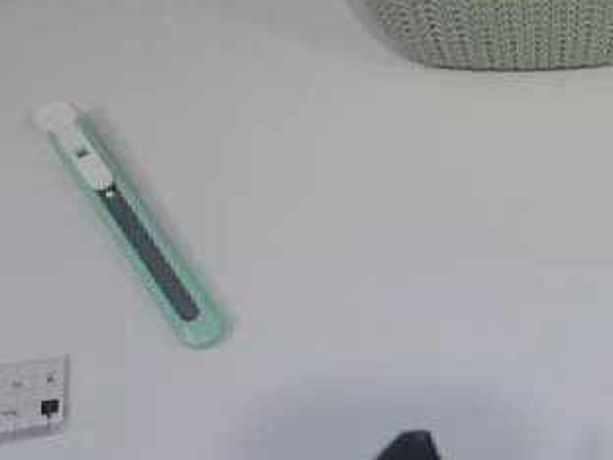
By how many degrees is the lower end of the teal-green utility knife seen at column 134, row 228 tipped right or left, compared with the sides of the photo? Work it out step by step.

Ends: lower column 213, row 343; upper column 50, row 104
Result: right by 34°

